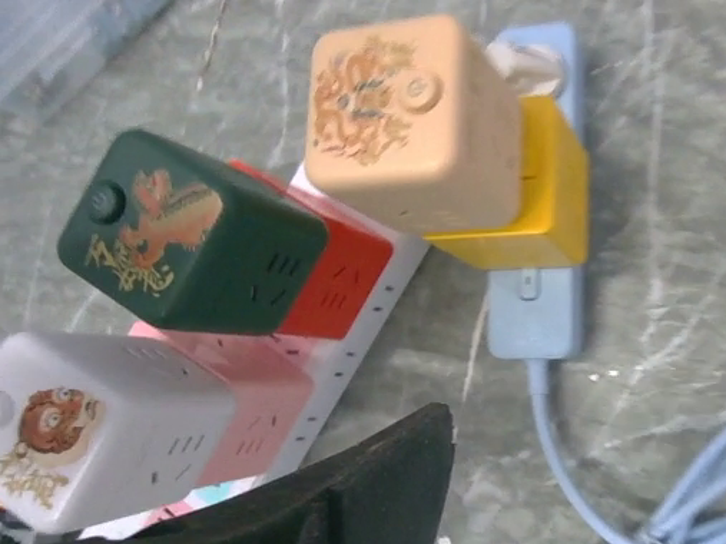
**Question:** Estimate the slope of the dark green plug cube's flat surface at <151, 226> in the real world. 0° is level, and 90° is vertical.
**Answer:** 4°

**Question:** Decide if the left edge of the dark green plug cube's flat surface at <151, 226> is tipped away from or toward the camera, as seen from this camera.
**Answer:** away

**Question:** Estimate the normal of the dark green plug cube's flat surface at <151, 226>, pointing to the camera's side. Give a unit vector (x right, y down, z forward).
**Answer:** (-0.50, -0.15, -0.86)

